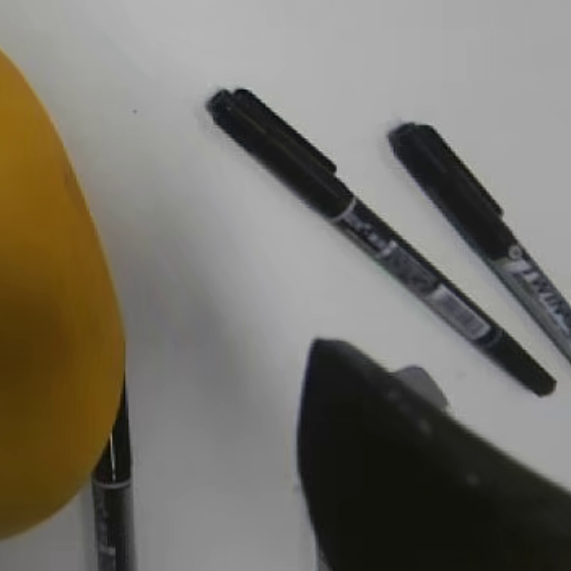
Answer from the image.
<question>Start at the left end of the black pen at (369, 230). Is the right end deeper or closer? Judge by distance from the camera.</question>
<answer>Deeper</answer>
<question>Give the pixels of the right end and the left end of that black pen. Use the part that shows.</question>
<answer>(548, 394) and (217, 92)</answer>
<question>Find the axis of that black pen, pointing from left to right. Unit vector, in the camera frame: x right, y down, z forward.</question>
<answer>[0.66, 0.59, 0.47]</answer>
